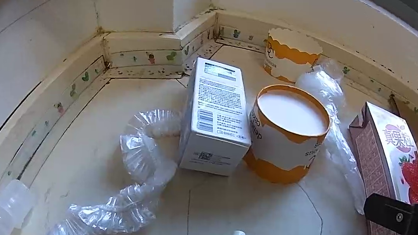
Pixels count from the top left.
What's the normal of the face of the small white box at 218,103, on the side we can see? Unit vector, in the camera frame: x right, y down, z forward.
[0.30, -0.69, -0.66]
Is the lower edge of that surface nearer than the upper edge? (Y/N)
Y
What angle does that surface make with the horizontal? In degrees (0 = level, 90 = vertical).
14 deg
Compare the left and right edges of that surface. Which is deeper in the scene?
right
